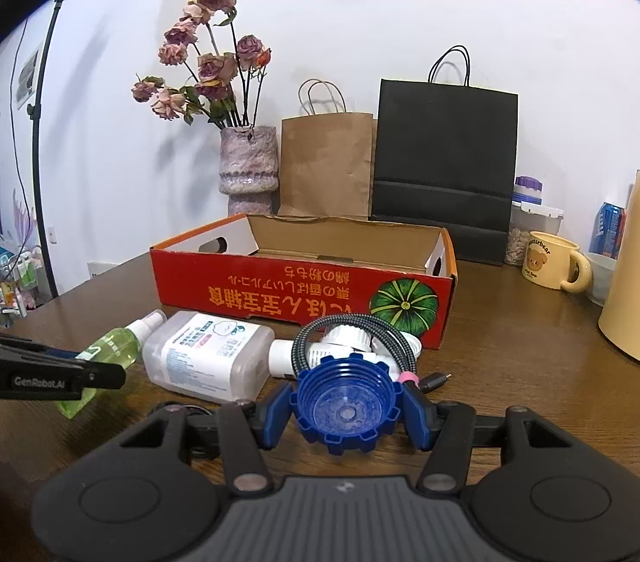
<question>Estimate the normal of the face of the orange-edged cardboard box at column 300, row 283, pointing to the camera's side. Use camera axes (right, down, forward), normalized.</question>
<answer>(-0.31, 0.39, -0.87)</answer>
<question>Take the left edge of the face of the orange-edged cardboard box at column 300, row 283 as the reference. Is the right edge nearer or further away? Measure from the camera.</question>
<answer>Nearer.</answer>
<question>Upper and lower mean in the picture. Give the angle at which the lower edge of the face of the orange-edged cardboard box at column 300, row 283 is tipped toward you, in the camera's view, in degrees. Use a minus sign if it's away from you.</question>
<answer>-25</answer>
